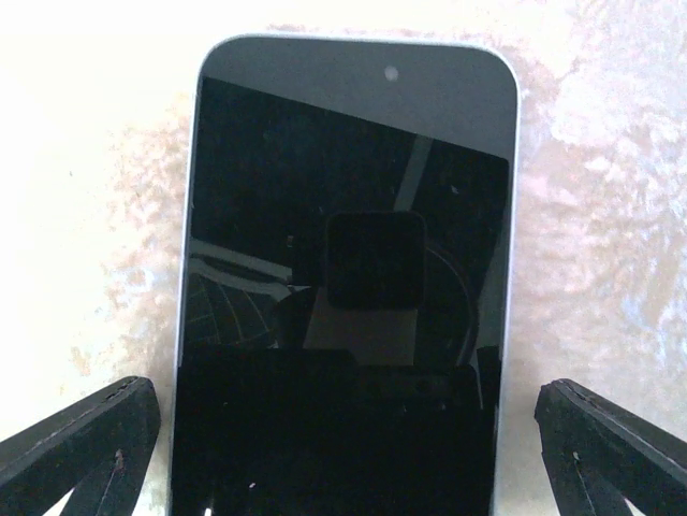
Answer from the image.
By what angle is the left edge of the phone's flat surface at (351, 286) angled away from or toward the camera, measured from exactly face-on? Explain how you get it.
Normal (right, down, forward): x=0.01, y=-0.02, z=-1.00
Result: toward the camera by 2 deg
